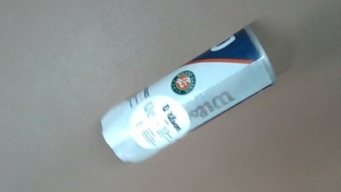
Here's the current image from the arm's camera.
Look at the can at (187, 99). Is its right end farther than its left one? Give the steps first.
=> Ends: right (265, 52); left (109, 146)
Axis, left to right (right, down, forward): (0.84, -0.51, -0.18)
Result: no
